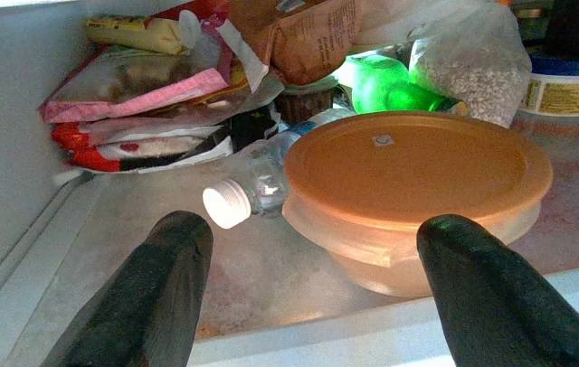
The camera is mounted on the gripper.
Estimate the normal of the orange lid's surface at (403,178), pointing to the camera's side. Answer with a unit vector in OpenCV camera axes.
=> x=-0.12, y=-0.87, z=-0.47
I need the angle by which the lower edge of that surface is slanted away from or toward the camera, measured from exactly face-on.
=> 62° toward the camera
